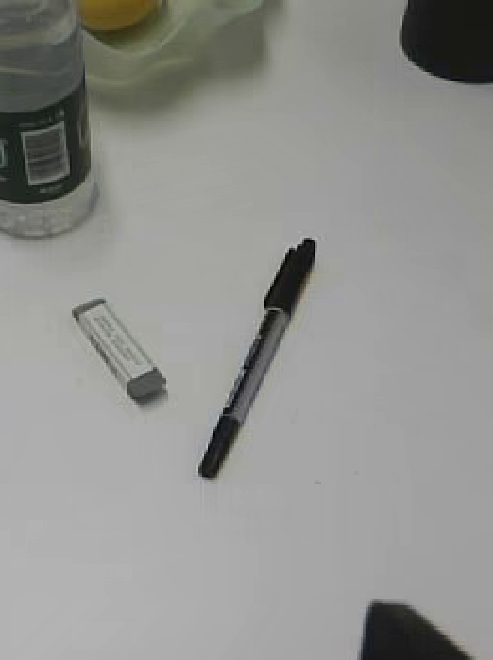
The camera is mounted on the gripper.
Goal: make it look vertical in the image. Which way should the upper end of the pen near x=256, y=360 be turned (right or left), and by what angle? turn it left by 23 deg
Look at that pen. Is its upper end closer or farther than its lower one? farther
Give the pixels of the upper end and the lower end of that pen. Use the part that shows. x=309, y=238 and x=206, y=478
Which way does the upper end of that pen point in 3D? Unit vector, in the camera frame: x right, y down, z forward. [0.32, -0.73, 0.61]
